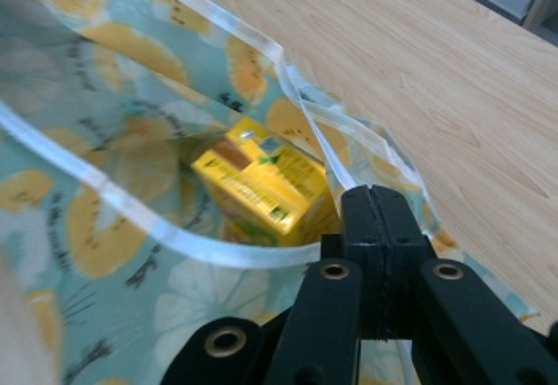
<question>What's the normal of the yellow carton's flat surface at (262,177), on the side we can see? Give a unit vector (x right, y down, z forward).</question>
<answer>[-0.14, -0.45, -0.88]</answer>
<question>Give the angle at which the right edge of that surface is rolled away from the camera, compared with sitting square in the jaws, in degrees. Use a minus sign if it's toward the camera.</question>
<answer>0</answer>
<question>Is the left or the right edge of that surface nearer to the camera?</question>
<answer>right</answer>
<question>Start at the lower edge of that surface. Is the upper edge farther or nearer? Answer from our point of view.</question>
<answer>farther</answer>
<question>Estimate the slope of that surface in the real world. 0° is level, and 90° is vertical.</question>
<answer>4 degrees</answer>
